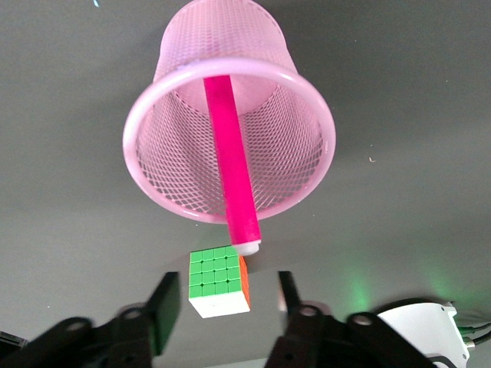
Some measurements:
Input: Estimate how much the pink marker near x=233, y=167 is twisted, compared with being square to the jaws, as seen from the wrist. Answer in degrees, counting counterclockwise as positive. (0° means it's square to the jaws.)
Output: 9
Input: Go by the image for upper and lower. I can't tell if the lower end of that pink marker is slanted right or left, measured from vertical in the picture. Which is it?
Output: right
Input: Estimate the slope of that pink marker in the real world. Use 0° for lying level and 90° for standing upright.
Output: 59 degrees
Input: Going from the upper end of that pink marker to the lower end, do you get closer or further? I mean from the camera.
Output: closer
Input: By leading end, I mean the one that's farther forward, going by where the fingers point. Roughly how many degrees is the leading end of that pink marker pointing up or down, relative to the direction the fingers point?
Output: up by 72 degrees
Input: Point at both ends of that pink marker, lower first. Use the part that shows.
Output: x=247, y=255 and x=218, y=76
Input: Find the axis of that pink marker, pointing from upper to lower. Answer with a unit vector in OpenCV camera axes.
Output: [0.17, 0.96, -0.23]
